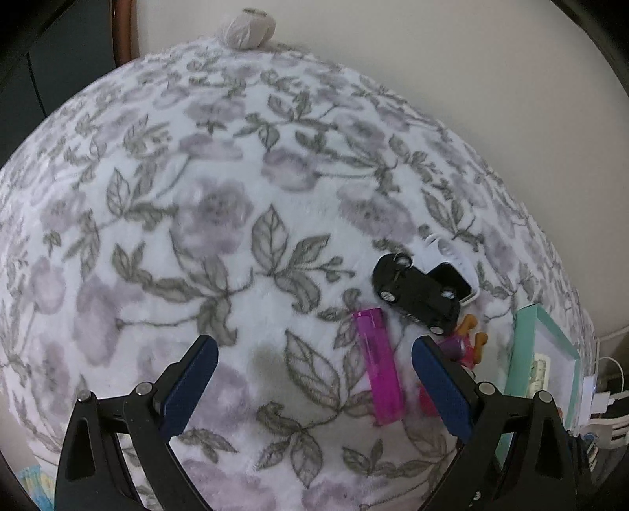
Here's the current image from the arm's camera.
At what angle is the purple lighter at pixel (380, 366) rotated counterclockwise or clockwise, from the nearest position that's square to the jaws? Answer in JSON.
{"direction": "CCW", "degrees": 16}
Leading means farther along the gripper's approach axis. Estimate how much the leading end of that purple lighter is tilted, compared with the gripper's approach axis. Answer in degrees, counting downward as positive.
-56
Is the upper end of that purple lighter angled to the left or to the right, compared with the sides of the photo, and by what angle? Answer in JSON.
{"direction": "left", "degrees": 14}
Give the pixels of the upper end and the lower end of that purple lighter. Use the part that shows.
(365, 309) and (393, 422)
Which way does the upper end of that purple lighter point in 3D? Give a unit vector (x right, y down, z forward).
(-0.23, -0.90, 0.36)
